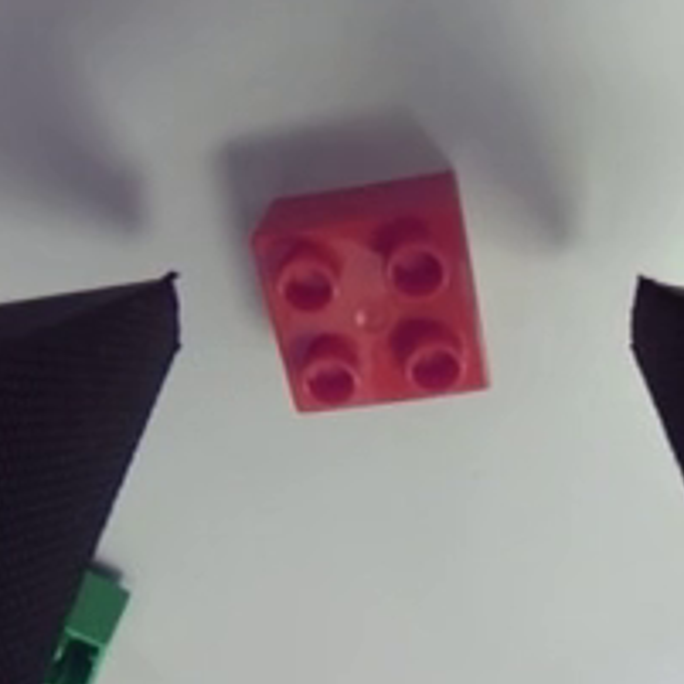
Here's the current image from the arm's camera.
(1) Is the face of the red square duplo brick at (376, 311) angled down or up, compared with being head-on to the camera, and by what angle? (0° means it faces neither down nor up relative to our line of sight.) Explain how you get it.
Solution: Normal (right, down, forward): (-0.12, 0.42, -0.90)
Result: 23 degrees down
